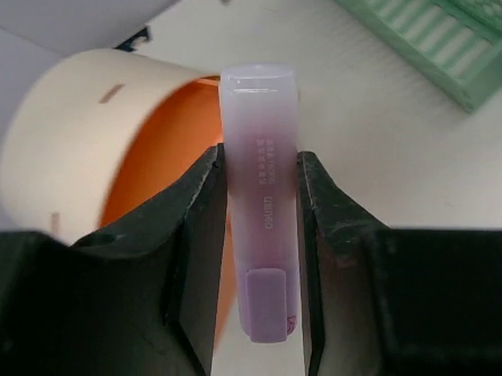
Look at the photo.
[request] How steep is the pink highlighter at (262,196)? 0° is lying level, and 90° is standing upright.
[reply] 35°
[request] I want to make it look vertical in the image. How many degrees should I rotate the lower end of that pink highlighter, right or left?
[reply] Turn it 3° left
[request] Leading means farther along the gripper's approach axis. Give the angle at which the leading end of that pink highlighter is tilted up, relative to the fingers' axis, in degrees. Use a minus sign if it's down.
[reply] 60
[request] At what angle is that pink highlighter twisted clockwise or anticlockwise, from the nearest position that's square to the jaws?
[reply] 2° anticlockwise
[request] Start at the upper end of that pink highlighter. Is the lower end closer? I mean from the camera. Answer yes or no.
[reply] No
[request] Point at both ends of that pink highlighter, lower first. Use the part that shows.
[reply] (270,342) and (256,65)
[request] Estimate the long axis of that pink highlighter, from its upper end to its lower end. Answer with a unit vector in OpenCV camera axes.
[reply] [0.06, 0.86, 0.51]
